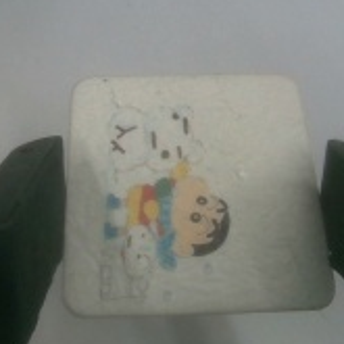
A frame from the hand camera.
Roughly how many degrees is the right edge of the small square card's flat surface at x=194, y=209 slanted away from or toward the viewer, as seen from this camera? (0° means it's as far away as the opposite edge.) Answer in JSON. {"direction": "away", "degrees": 6}
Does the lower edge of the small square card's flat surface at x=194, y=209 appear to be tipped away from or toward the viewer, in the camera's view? Toward
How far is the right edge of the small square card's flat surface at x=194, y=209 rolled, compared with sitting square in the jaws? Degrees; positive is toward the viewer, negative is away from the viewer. 0
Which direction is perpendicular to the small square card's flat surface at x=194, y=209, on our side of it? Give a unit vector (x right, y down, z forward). (0.06, -0.35, -0.94)
